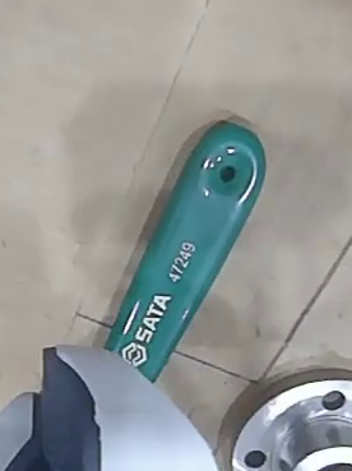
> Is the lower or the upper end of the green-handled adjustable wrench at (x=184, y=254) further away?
lower
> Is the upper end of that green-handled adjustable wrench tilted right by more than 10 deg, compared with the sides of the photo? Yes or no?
yes
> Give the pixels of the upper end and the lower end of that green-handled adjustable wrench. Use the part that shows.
(x=245, y=126) and (x=129, y=369)
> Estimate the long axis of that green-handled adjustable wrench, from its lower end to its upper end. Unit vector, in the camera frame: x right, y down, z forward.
x=0.41, y=-0.89, z=-0.18
